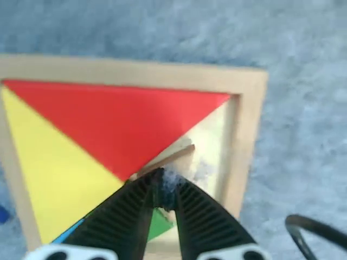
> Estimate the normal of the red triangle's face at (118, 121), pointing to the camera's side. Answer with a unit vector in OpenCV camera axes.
[-0.03, 0.44, -0.90]
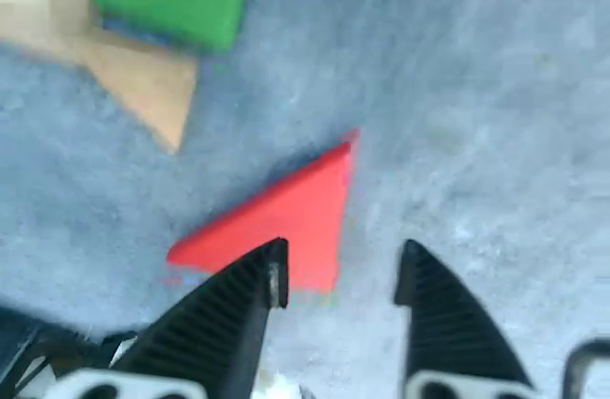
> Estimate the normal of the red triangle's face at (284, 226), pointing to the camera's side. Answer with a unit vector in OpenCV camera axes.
[-0.10, 0.67, -0.73]
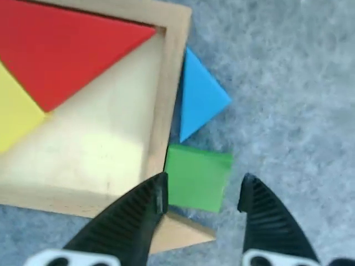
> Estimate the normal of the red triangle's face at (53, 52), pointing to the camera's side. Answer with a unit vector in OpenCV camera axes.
[-0.03, 0.30, -0.95]
